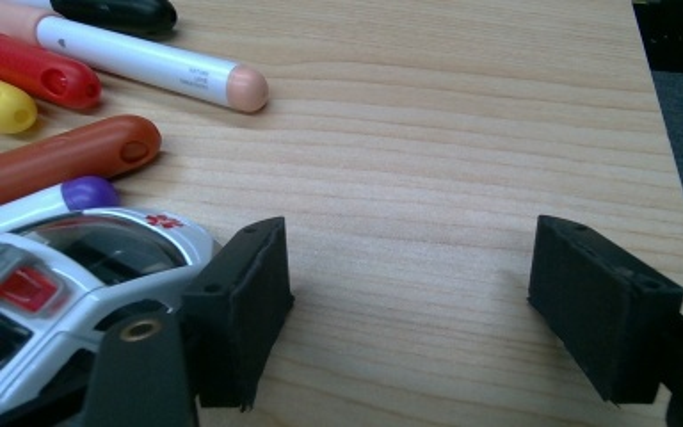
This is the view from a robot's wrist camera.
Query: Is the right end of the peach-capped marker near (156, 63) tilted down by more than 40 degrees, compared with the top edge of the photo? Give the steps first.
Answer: Ends: right (268, 93); left (0, 20)
Result: no
